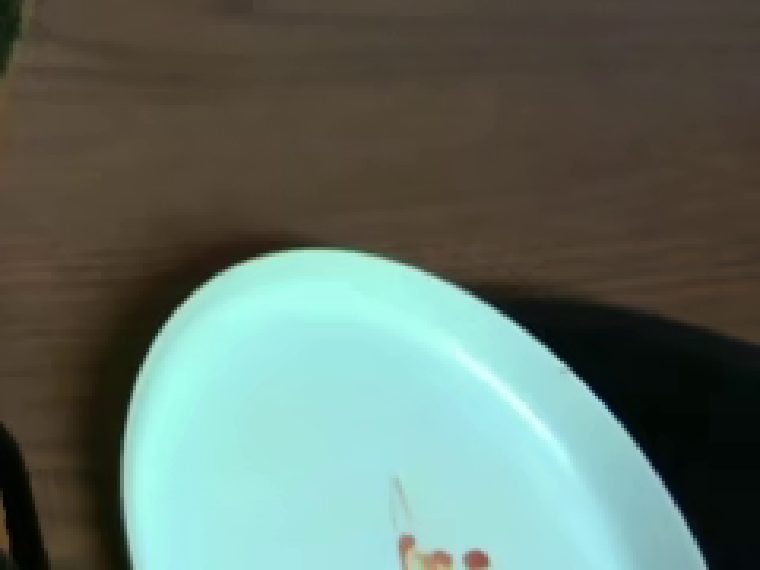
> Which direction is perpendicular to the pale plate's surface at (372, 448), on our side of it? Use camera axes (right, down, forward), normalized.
x=0.52, y=-0.33, z=-0.79
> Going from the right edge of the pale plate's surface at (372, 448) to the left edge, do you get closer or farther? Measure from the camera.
Closer
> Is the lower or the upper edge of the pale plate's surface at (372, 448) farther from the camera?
Upper
